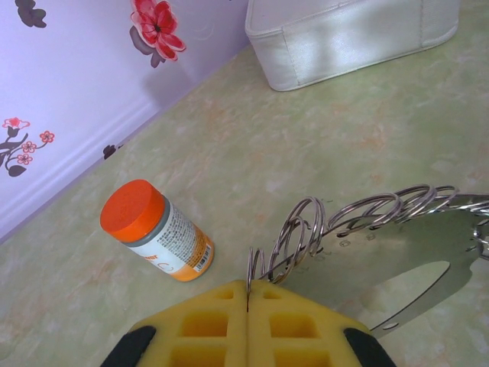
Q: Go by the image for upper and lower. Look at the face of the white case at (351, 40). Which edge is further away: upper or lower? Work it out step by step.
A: Normal (right, down, forward): (-0.08, 0.77, -0.63)
Result: lower
